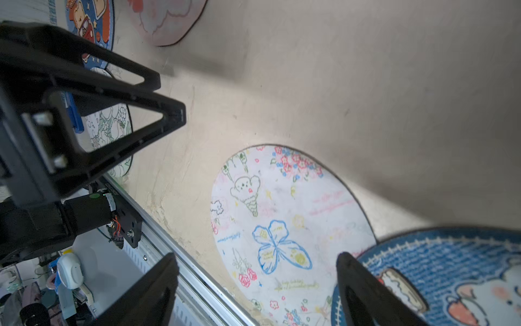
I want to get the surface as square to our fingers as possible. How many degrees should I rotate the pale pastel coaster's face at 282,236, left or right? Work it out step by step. Normal (right, down, forward): [-0.51, 0.19, -0.84]
Fingers: [-0.01, -0.45, 0.89]
Result: Turn it 32 degrees right
